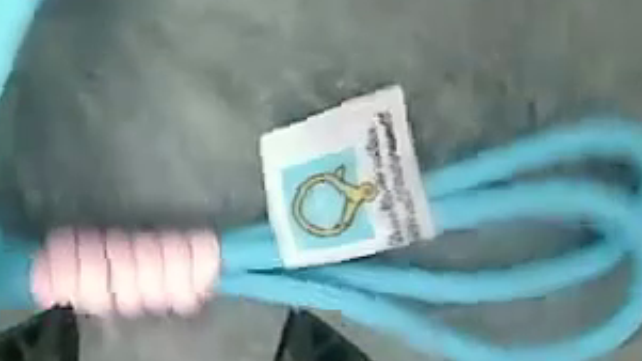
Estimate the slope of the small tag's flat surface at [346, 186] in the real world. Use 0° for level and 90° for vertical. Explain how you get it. Normal (right, down, forward): [0.14, 0.24, -0.96]
Up: [0.18, 0.26, -0.95]
Result: 2 degrees
